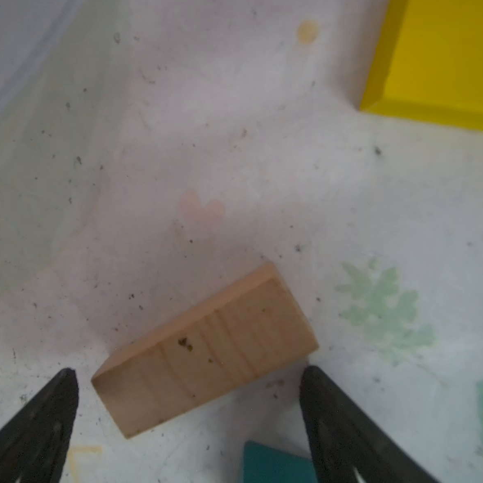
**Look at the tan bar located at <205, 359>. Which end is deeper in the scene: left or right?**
The left end.

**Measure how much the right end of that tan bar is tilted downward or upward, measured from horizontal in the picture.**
Upward by 25 deg.

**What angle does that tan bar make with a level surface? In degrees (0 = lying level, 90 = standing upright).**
1 deg.

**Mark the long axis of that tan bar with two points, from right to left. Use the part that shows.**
<303, 314> and <97, 408>

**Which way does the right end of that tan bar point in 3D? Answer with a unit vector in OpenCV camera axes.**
x=0.87, y=-0.47, z=-0.14

